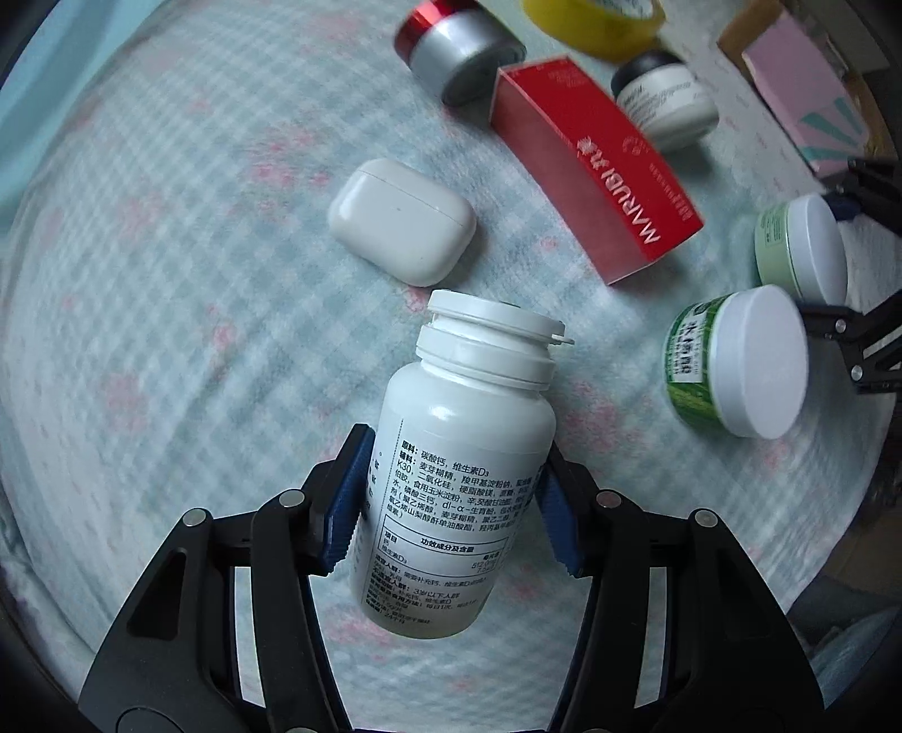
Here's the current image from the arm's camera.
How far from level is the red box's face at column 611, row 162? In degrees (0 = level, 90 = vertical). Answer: 2°
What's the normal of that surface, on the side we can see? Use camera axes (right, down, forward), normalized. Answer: x=0.01, y=0.04, z=-1.00
